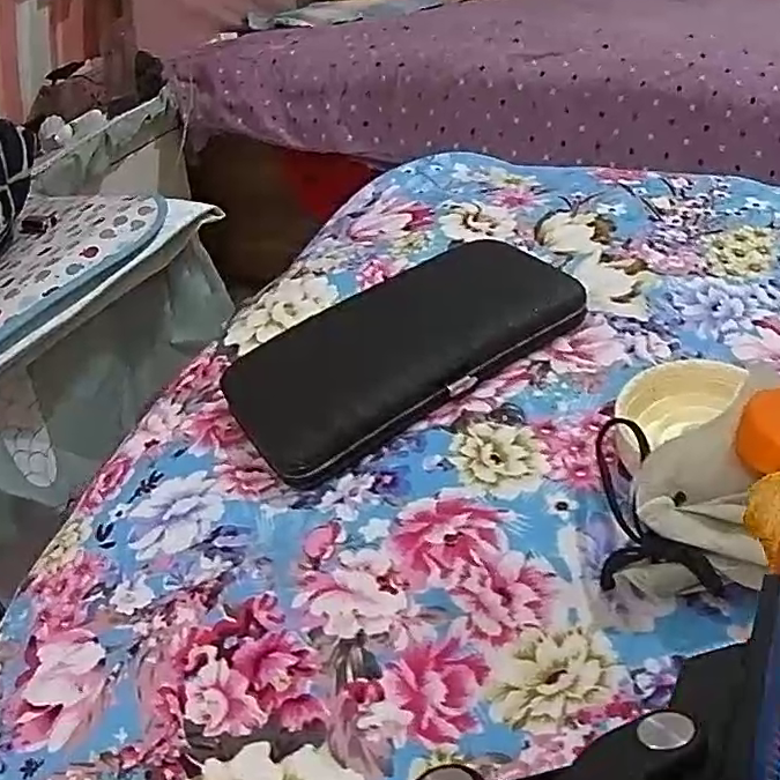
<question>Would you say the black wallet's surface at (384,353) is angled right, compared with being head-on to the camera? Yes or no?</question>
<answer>no</answer>
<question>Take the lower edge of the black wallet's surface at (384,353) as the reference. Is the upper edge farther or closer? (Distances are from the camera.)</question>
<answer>farther</answer>
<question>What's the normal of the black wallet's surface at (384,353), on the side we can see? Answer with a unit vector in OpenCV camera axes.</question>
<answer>(-0.17, -0.76, -0.63)</answer>
